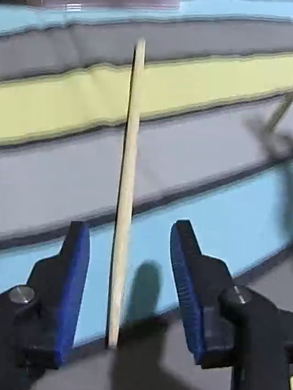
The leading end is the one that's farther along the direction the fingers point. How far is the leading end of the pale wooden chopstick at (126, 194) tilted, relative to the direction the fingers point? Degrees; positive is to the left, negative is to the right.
-6
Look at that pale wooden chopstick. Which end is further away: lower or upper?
upper
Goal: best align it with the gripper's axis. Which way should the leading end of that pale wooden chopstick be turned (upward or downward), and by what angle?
turn it 34° down
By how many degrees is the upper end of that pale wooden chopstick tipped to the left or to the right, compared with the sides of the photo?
5° right
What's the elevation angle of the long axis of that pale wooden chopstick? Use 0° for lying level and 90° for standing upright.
0°
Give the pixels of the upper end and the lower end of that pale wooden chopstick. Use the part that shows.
(140, 38) and (111, 348)
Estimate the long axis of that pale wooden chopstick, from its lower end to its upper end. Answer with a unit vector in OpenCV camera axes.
x=0.04, y=-0.85, z=0.53
